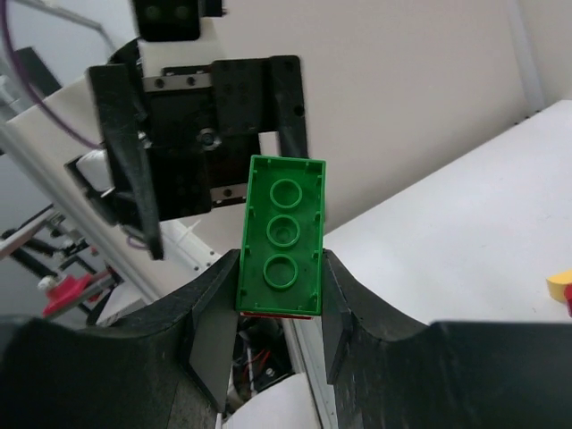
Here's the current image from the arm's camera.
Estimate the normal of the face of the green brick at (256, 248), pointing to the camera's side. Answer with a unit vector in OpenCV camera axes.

[0.05, -0.33, -0.94]

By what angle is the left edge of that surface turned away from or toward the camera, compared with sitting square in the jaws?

4 deg toward.

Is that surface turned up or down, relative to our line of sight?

Up.

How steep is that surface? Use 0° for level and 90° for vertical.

53 deg.

